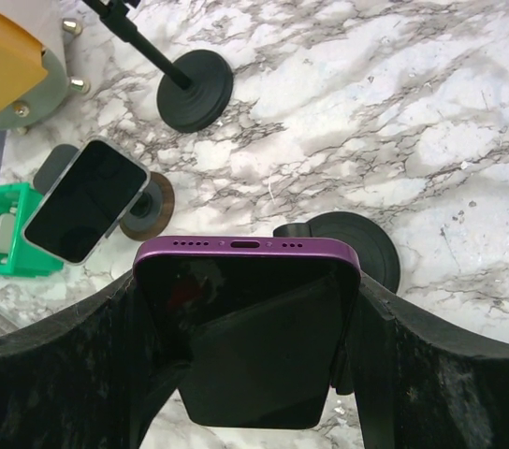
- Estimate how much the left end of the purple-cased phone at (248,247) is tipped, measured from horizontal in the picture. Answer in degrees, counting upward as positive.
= 0
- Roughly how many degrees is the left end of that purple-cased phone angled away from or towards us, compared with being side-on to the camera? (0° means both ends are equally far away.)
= 1 degree away
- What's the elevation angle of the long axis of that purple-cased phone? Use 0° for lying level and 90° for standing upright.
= 26 degrees
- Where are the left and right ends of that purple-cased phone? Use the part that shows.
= (134,246) and (360,248)
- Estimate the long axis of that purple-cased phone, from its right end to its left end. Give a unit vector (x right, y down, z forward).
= x=-1.00, y=-0.01, z=0.00
